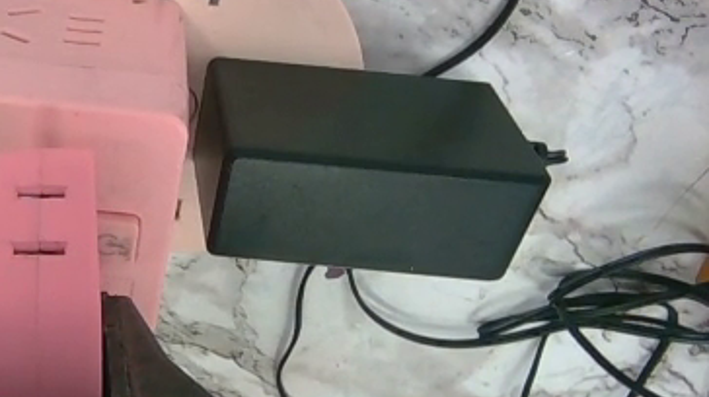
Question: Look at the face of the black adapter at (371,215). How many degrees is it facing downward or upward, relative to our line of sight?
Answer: down by 38 degrees

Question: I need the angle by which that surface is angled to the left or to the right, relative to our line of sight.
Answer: right by 15 degrees

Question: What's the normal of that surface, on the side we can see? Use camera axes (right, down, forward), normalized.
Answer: x=0.20, y=0.58, z=-0.79

